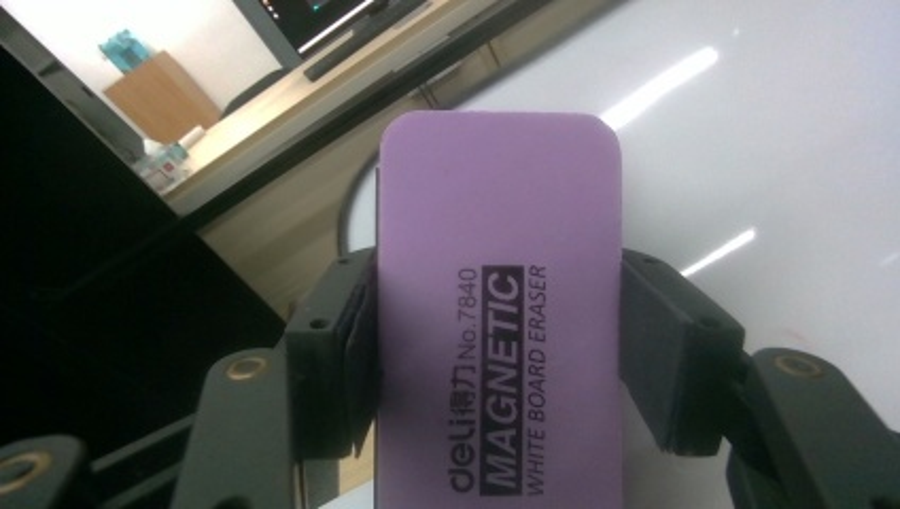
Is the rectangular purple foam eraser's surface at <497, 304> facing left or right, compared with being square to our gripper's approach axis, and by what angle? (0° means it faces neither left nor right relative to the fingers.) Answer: Left by 1°.
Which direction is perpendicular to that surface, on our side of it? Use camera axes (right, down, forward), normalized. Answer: [-0.01, 0.05, -1.00]
